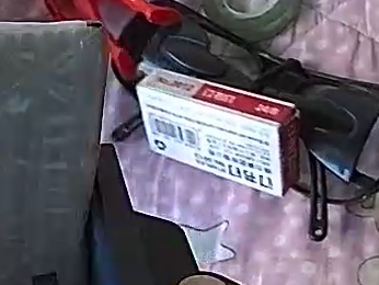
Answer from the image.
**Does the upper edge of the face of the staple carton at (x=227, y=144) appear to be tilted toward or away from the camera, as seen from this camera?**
toward

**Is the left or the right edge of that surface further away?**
left

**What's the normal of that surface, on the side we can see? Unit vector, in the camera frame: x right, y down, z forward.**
[-0.56, 0.61, -0.57]

